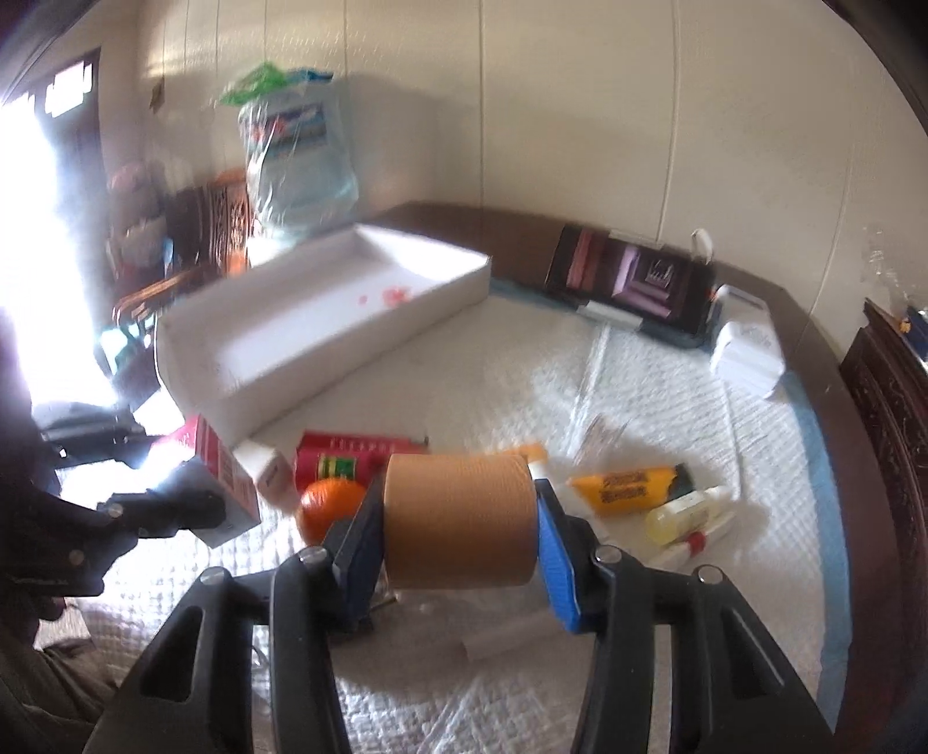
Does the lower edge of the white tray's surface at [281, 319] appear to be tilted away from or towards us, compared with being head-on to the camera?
Towards
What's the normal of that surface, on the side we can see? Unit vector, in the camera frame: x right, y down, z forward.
(0.00, -0.77, -0.64)
